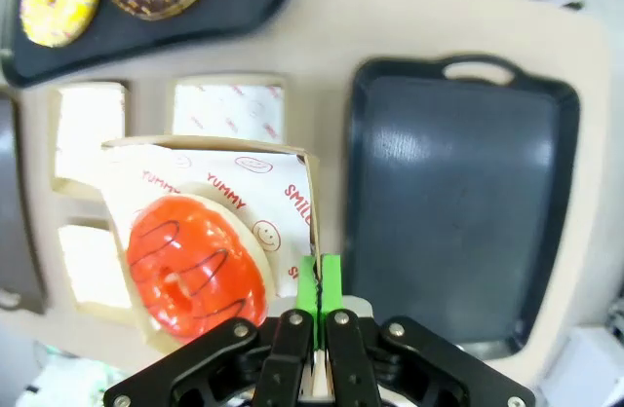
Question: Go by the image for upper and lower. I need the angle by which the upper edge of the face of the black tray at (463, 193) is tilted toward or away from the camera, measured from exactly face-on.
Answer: Toward by 16°.

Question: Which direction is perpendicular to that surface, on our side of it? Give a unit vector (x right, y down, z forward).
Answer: x=-0.05, y=0.29, z=-0.96

